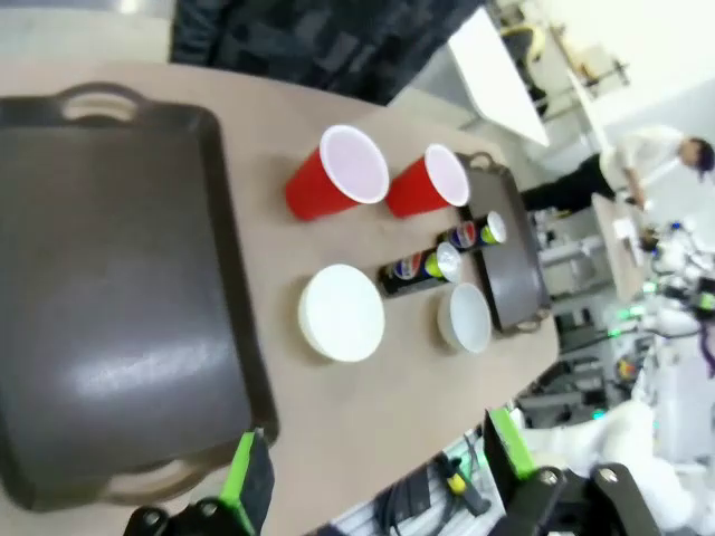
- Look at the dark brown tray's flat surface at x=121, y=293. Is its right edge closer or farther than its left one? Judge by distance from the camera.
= Farther.
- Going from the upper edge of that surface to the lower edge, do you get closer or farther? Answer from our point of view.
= Closer.
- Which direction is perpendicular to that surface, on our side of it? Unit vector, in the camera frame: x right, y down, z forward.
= (0.66, -0.25, -0.71)
